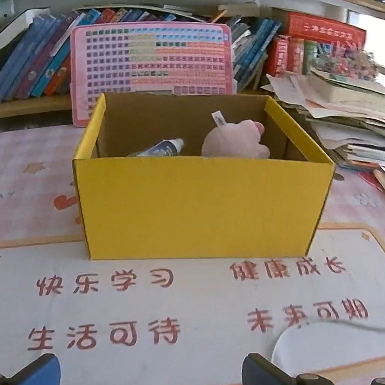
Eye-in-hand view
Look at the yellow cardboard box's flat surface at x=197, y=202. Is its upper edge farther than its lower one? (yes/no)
no
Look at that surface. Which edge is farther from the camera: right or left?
the right edge
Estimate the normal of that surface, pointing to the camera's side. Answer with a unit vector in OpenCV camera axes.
(0.11, 0.55, -0.83)
